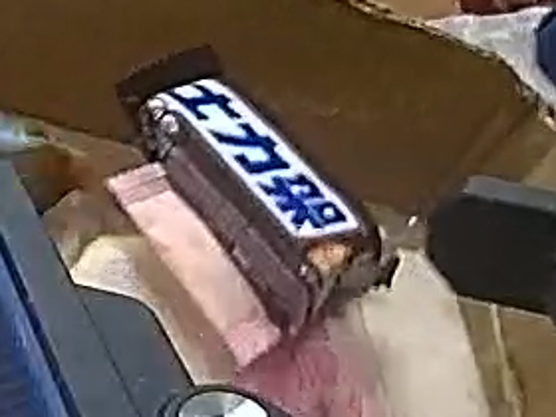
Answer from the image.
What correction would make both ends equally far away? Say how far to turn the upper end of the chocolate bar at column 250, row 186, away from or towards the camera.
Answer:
Turn it towards the camera by 22 deg.
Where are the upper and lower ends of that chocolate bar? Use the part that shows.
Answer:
column 146, row 64 and column 352, row 309
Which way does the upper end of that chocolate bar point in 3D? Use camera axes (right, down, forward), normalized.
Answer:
(-0.62, -0.71, 0.34)
